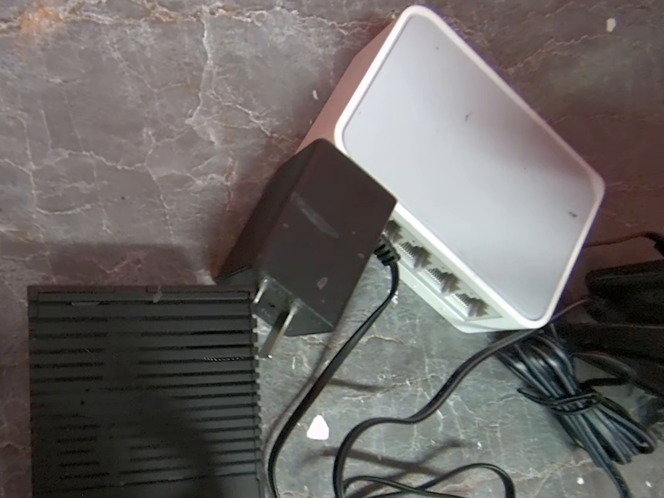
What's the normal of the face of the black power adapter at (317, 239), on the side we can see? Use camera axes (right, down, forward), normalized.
x=0.63, y=-0.23, z=-0.74
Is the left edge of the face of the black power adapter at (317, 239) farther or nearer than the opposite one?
nearer
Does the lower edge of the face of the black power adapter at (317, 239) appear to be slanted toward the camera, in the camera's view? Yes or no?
yes
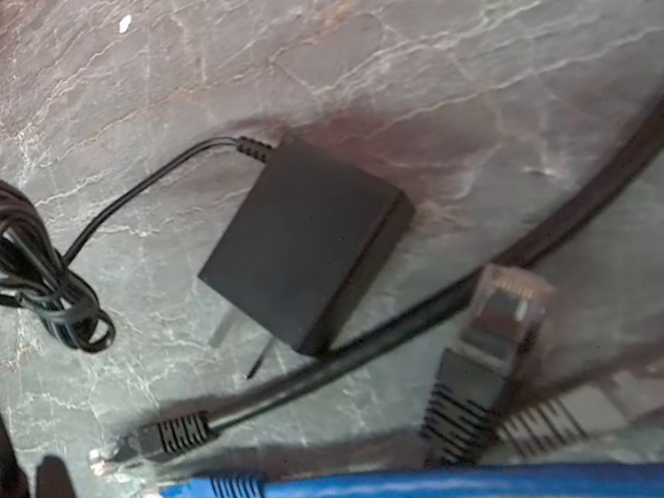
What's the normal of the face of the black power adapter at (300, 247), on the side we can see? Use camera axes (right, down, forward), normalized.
x=-0.23, y=-0.18, z=-0.96
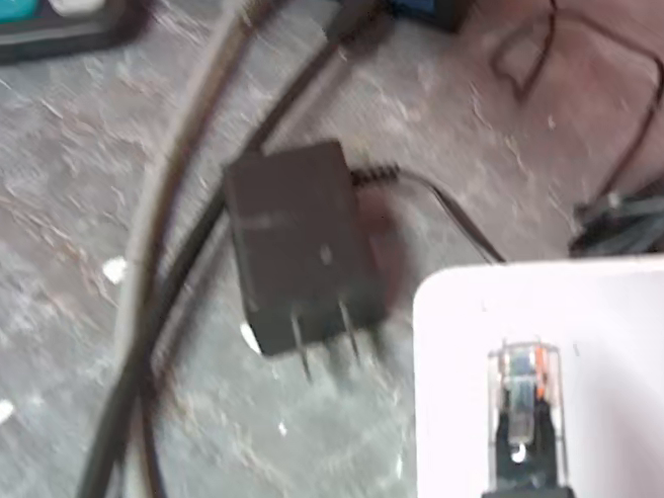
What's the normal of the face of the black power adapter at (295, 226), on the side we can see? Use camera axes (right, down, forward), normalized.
x=-0.13, y=-0.56, z=-0.82
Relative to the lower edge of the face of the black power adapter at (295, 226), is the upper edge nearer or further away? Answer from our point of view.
further away
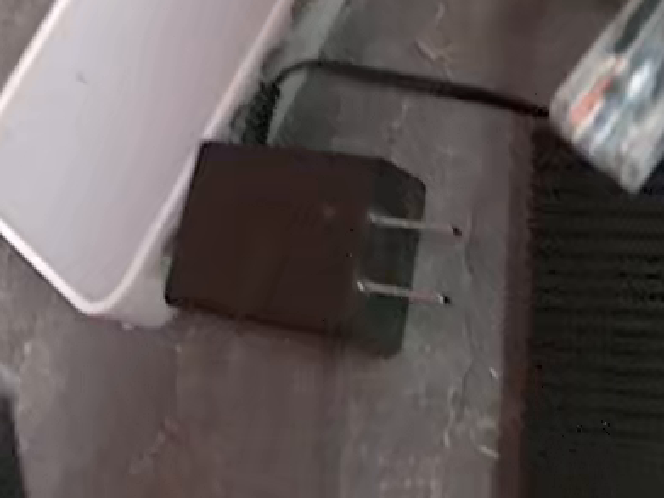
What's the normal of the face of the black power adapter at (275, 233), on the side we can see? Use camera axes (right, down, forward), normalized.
x=-0.51, y=-0.20, z=-0.84
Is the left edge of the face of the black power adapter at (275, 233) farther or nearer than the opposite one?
farther
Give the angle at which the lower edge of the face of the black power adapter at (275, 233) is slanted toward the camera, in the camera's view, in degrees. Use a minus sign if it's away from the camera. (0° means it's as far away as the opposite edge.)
15
